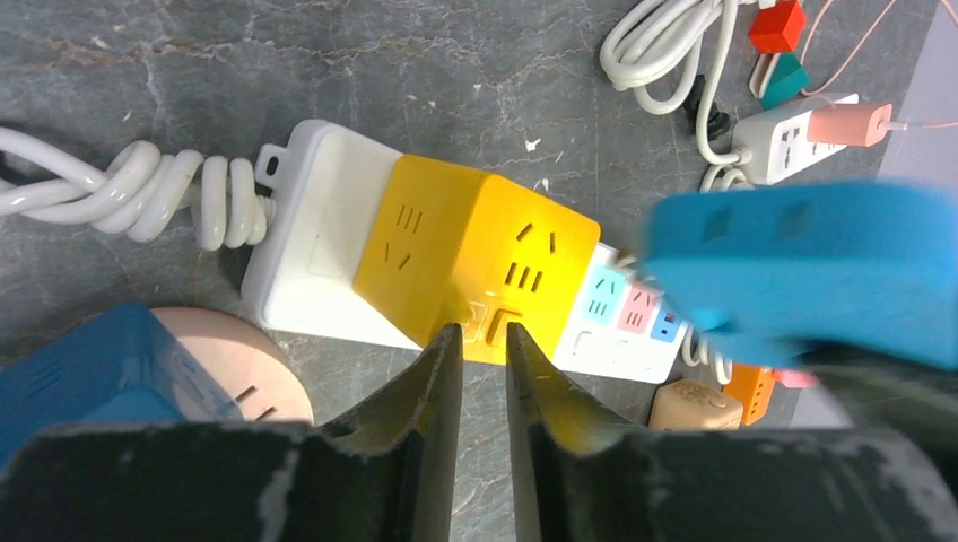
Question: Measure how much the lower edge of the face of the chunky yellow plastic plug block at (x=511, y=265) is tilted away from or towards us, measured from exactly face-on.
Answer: away from us by 18 degrees

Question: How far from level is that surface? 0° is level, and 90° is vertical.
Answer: 3 degrees

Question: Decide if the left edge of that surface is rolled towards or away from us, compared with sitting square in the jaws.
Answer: towards us

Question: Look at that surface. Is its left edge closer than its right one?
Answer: yes

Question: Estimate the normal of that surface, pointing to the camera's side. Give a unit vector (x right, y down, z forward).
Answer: [0.56, 0.25, -0.79]

